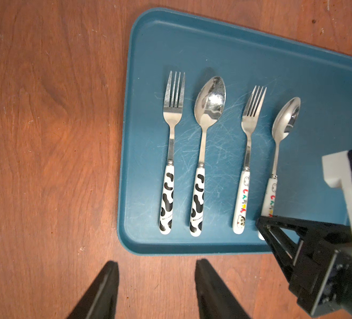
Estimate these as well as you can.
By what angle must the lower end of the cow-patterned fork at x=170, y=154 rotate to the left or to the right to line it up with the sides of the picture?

Turn it right by 3 deg.

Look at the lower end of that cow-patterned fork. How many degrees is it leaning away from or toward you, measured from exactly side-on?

Away by 1 deg.

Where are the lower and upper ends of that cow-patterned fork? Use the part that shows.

x=165, y=234 and x=175, y=71

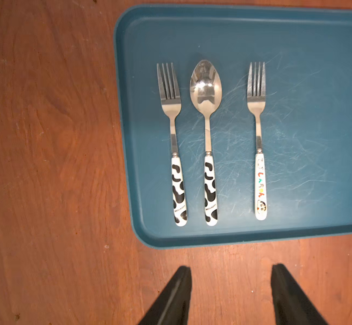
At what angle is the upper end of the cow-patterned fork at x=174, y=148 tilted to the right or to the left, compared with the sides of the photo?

Left by 5 deg.

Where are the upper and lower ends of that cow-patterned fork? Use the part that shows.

x=167, y=63 and x=181, y=226

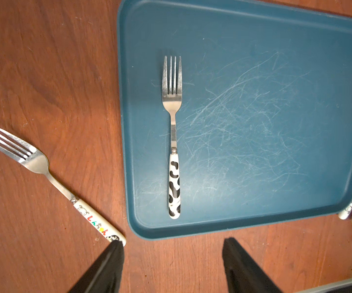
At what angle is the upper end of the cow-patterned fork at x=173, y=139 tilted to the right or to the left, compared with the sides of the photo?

Left by 1 deg.

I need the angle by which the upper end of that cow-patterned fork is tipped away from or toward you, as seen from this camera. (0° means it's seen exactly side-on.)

Toward by 7 deg.

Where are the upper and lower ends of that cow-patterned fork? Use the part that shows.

x=171, y=56 and x=174, y=218

